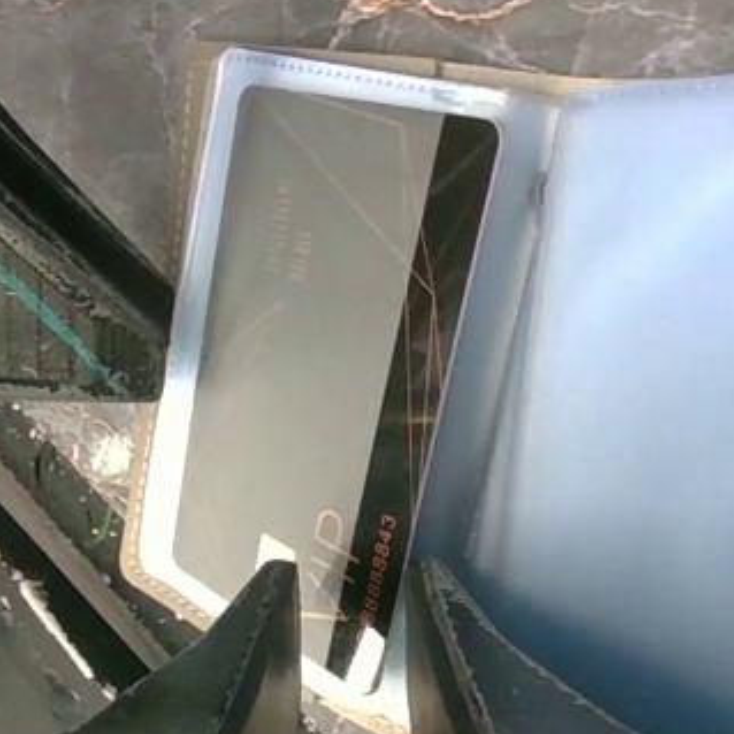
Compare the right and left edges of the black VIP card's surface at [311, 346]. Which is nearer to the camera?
The right edge.

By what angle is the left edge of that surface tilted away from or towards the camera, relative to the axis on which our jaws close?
39° away from the camera.

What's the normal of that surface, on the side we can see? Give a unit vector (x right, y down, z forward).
x=-0.63, y=-0.02, z=-0.78

